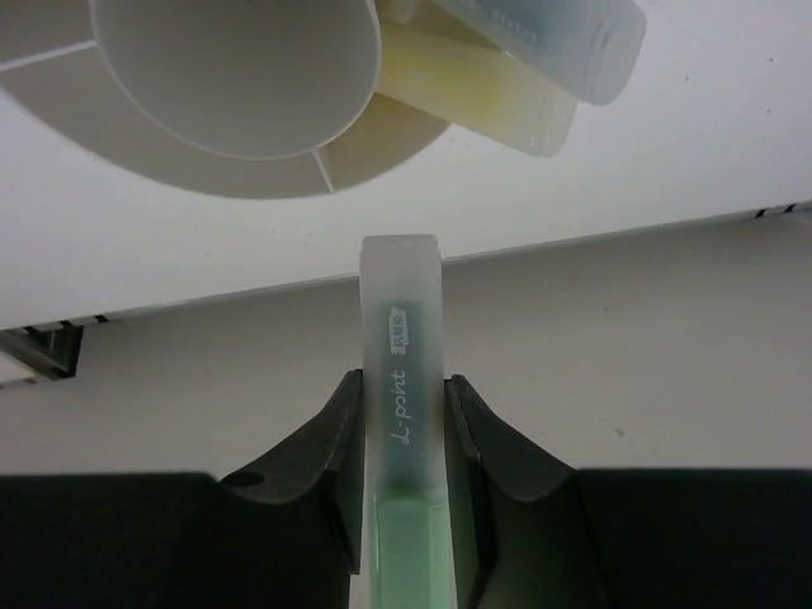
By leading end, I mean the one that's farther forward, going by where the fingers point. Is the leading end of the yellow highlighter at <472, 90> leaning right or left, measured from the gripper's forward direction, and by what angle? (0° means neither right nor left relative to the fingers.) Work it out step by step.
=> Ends: left <374, 48>; right <568, 133>
Axis, right to left (right, down, forward): (-0.89, -0.44, 0.13)
Fingers: (0.00, -0.75, 0.67)
Result: left by 65°
